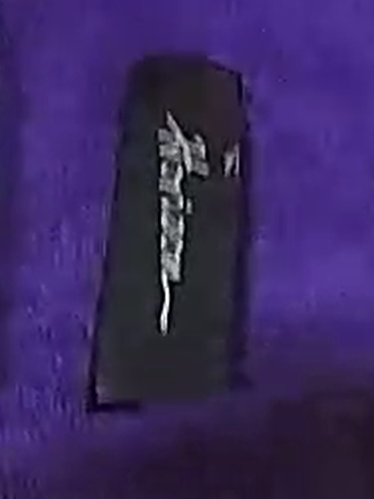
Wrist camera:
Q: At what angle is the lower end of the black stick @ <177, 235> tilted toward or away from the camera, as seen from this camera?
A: 43° toward
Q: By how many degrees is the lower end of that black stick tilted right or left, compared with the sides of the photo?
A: 4° left
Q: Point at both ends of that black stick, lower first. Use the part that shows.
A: <163, 415> and <190, 55>
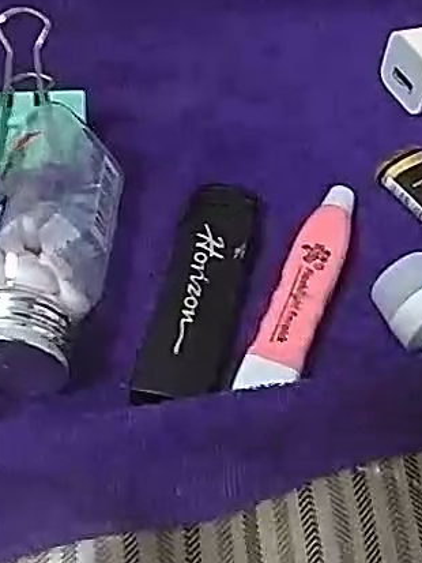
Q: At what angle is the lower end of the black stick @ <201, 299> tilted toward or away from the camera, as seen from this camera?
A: 36° toward
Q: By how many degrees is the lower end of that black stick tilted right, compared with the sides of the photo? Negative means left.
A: -15
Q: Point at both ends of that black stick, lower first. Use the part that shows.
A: <170, 414> and <231, 185>
